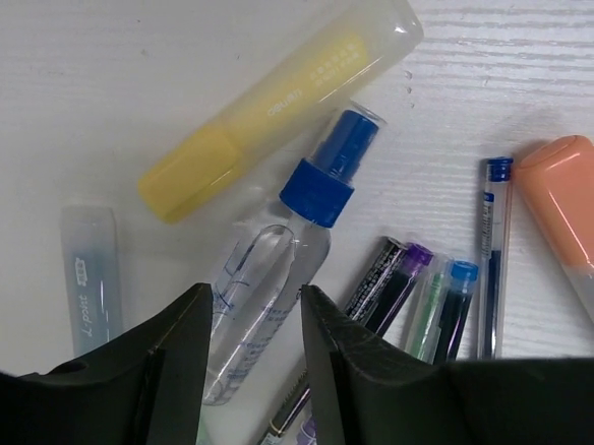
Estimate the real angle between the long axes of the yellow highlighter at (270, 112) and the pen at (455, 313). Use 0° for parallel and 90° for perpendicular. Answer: 49 degrees
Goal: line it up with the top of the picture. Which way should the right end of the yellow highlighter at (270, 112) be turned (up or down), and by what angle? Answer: Turn it 38 degrees down
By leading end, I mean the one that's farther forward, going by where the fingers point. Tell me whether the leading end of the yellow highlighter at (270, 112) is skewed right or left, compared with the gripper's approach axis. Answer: Right
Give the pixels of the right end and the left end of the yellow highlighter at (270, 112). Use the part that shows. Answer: (409, 5) and (149, 206)
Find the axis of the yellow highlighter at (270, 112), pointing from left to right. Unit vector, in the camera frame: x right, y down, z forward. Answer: x=0.81, y=-0.59, z=-0.05
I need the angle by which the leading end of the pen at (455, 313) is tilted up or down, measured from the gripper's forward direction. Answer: 54 degrees up
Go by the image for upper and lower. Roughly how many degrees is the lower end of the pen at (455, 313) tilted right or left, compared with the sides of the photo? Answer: 13 degrees left
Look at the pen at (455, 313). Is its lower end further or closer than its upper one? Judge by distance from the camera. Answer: Further
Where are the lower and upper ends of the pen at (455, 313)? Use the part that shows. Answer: (443, 366) and (466, 261)
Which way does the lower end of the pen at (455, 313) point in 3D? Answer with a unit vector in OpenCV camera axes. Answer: x=-0.10, y=0.98, z=0.19
